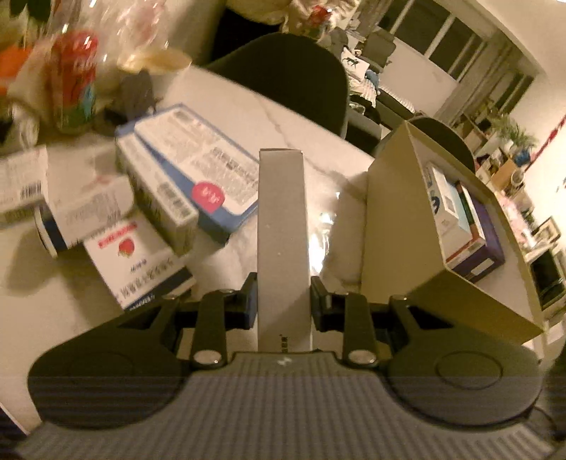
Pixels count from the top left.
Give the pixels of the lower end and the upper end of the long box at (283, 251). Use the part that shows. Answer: (285, 352) and (281, 148)
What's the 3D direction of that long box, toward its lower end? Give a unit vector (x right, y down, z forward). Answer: (0.02, 0.97, -0.25)
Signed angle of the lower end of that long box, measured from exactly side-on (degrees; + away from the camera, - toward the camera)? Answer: -11
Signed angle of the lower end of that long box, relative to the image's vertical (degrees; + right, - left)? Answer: 1
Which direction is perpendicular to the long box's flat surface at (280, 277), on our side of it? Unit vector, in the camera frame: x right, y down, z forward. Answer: (0.00, -0.26, -0.97)
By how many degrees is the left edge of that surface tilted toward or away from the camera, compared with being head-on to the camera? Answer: Away by 1°.
